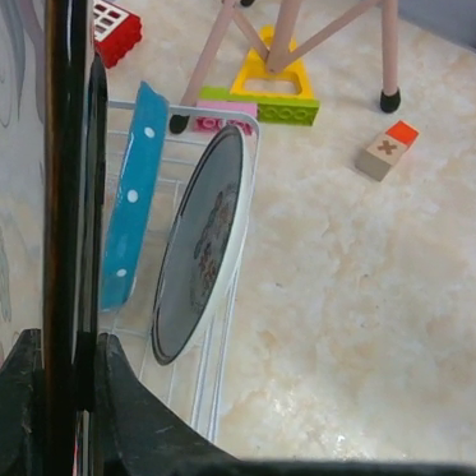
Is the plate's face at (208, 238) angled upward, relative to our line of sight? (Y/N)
Y
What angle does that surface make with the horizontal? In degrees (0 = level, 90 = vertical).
70°.
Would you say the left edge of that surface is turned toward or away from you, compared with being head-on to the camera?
Away.
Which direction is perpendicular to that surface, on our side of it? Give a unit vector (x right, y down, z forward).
x=-0.88, y=-0.29, z=-0.38
